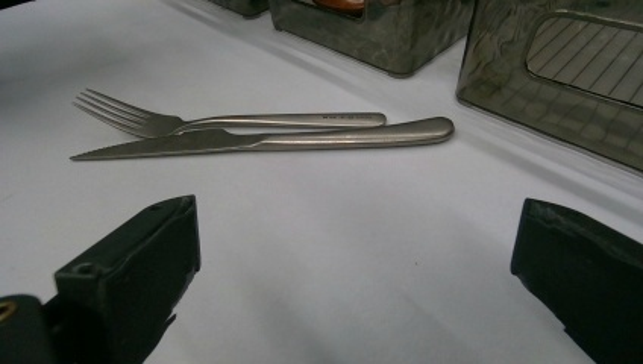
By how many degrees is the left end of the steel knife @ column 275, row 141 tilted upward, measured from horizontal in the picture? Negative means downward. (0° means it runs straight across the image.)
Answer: -2
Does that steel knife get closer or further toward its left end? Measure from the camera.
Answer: further
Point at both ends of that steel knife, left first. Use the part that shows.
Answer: column 71, row 150 and column 454, row 134
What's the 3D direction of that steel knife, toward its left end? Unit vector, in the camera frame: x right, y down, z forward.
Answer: [-0.99, 0.03, 0.12]
